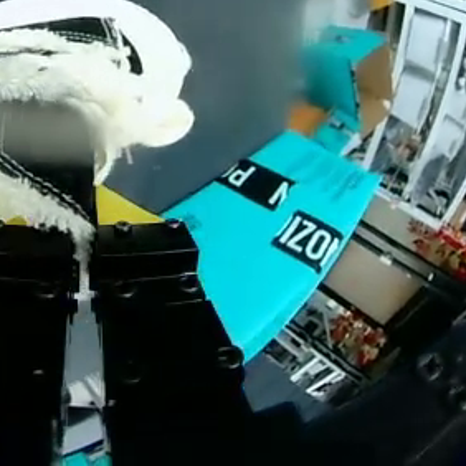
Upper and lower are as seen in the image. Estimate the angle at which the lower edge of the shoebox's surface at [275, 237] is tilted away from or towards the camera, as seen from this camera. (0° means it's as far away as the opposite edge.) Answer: 39 degrees towards
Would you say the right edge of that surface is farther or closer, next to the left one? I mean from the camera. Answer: farther
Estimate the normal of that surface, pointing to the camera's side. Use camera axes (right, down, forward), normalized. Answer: x=0.16, y=-0.63, z=-0.76
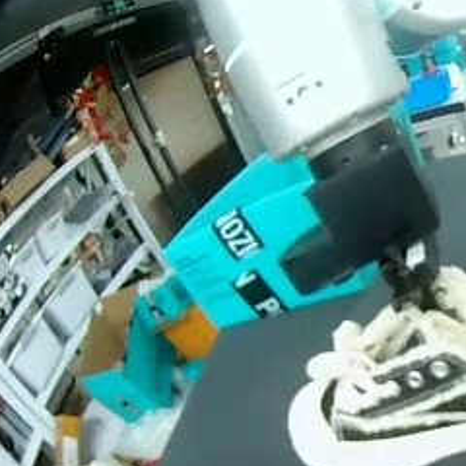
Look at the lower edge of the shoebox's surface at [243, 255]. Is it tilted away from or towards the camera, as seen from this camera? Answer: away
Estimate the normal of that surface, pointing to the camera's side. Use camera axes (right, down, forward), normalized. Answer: x=-0.48, y=0.52, z=-0.71
